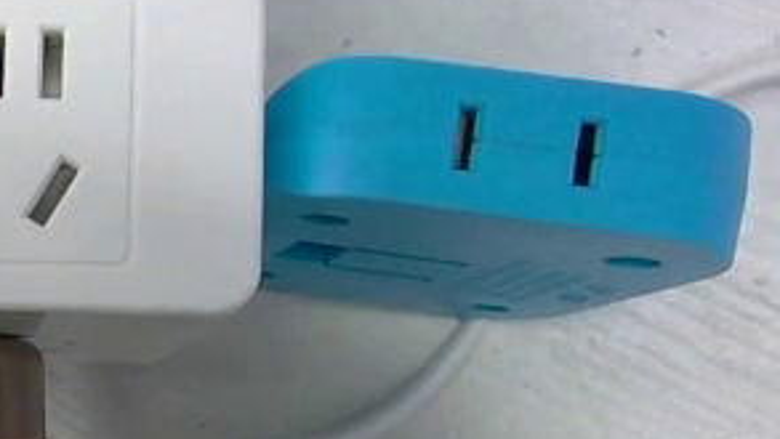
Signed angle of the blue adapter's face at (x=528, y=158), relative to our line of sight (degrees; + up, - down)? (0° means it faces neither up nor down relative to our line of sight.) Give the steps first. Normal (right, down, forward): (0.34, -0.14, -0.93)
Result: 12
